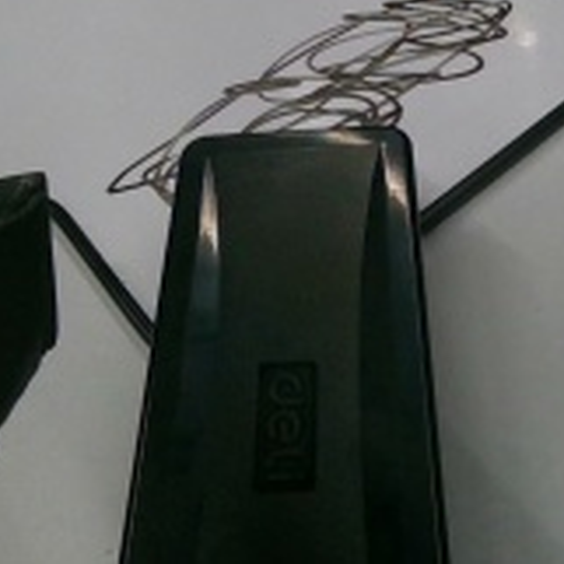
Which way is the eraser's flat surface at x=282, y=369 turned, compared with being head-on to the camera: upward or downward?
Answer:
Up
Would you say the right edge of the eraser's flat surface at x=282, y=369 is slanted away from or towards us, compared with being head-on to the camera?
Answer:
Towards
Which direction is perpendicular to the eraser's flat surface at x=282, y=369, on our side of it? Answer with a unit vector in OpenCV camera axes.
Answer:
x=-0.15, y=-0.50, z=-0.85
